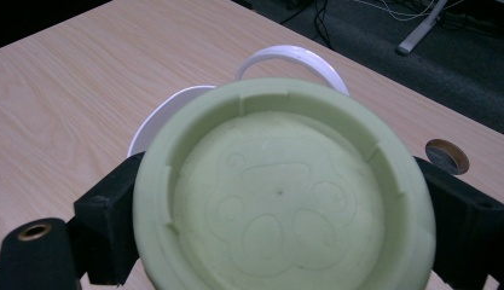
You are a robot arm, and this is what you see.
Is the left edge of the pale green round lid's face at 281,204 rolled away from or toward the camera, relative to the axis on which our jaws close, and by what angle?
0°
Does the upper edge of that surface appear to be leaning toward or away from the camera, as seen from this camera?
Away
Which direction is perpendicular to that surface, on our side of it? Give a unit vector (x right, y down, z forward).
x=0.03, y=-0.44, z=-0.90
